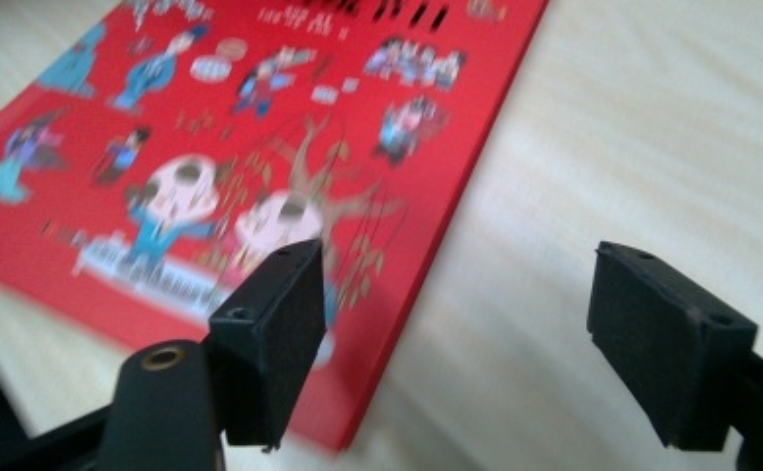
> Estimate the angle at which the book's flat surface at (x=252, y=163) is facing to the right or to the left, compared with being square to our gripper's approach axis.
to the left by 5°
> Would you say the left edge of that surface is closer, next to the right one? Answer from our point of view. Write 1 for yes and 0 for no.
0
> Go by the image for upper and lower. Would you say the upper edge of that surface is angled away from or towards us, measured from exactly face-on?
away from us
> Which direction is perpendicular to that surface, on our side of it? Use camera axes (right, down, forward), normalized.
x=-0.12, y=-0.42, z=-0.90
